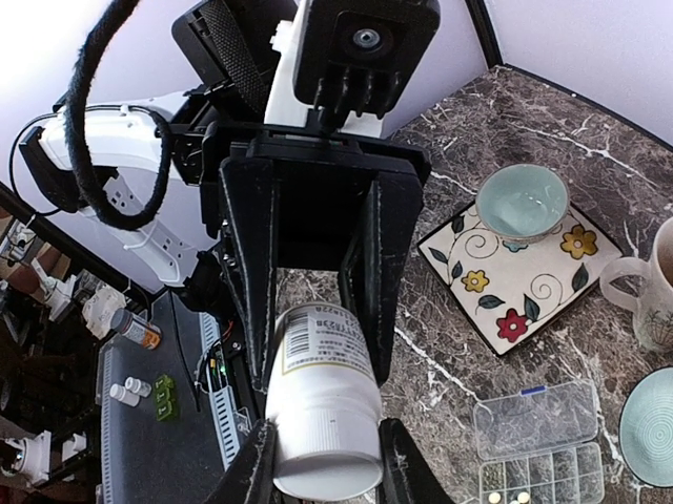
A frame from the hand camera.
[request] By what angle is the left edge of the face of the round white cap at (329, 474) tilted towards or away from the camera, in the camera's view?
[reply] 5 degrees towards.
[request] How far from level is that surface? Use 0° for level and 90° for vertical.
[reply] 68 degrees.
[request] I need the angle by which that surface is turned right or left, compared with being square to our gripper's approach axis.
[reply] 3 degrees right.
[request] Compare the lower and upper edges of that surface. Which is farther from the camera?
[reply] Lower.
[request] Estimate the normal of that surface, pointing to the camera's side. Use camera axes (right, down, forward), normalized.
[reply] [0.07, 0.42, -0.91]
